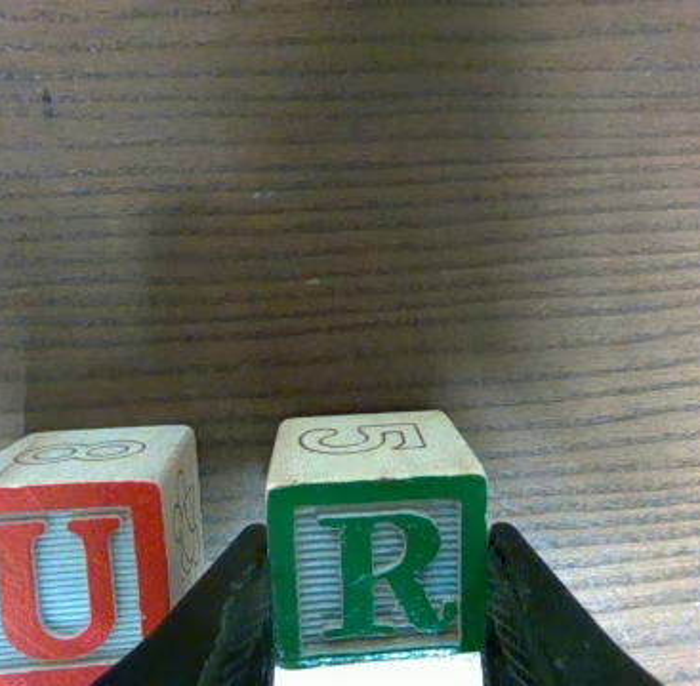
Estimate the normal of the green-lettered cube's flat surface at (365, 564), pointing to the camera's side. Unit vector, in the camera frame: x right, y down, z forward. x=0.02, y=0.04, z=-1.00
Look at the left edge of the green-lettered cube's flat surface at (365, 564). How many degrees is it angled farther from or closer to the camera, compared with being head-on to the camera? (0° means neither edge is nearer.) Closer by 3°
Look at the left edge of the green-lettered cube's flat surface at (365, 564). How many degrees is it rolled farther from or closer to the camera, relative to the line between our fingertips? Closer by 3°
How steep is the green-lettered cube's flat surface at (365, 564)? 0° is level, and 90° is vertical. 6°
